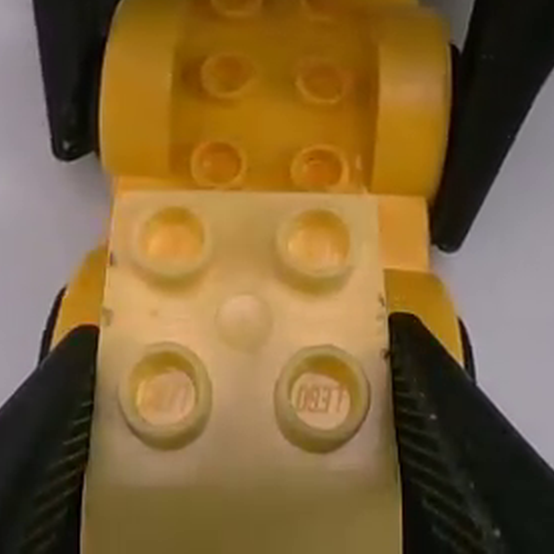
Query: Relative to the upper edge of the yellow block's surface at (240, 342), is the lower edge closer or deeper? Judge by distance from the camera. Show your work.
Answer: Normal (right, down, forward): x=0.04, y=-0.30, z=-0.95
Result: Closer
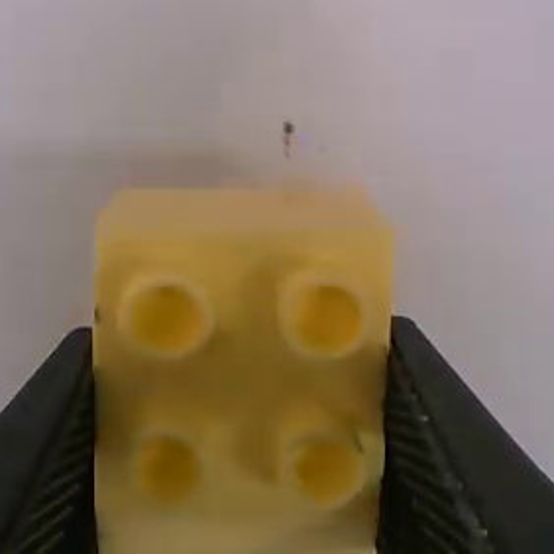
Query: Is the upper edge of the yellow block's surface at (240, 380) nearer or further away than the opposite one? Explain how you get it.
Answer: Normal (right, down, forward): x=0.07, y=0.25, z=-0.97
Result: Nearer
